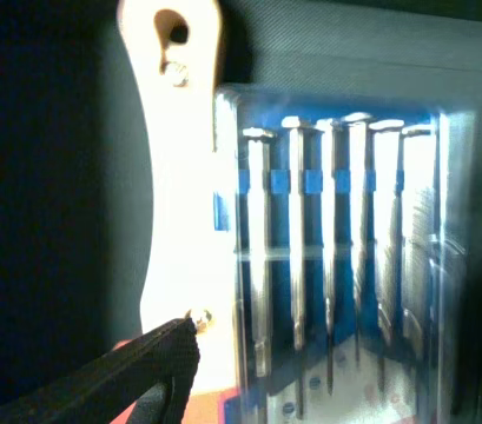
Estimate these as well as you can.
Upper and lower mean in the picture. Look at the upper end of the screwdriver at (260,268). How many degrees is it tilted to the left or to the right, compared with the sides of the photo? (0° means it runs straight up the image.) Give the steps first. Ends: upper (257,128); lower (264,422)
Result: 1° to the left
